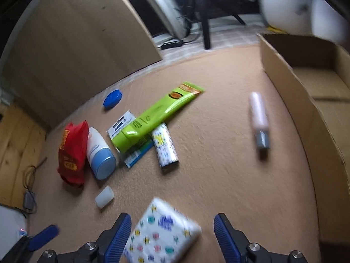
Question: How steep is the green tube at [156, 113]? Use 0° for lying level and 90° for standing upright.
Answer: 10 deg

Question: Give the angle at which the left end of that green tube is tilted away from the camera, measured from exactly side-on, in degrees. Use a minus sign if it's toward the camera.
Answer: -18

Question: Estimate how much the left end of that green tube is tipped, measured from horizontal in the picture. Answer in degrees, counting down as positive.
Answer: 38

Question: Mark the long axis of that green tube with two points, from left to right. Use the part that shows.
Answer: [116, 148] and [199, 83]

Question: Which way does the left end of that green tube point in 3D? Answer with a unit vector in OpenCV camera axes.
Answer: (-0.73, 0.62, -0.29)

